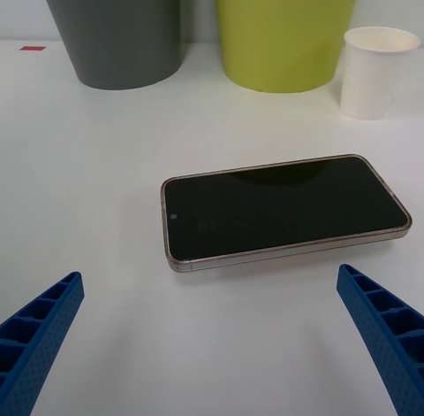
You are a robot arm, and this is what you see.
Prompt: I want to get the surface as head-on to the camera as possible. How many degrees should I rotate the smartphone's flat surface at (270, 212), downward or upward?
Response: Turn it downward by 43 degrees

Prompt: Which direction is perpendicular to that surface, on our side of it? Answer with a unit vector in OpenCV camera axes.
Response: [-0.03, -0.68, -0.73]

